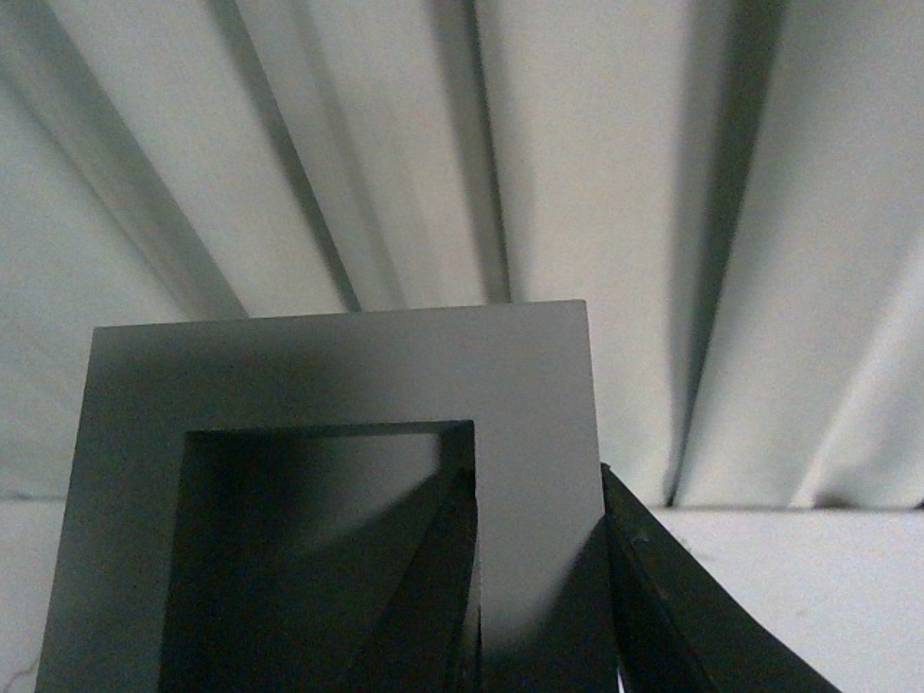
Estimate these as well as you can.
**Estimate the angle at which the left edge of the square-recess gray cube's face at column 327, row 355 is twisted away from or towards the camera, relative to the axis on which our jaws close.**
5 degrees away from the camera.

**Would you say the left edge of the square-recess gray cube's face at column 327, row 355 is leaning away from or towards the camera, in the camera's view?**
Away from the camera.

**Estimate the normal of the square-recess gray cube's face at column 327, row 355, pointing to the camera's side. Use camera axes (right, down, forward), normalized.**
(-0.07, -0.29, -0.95)

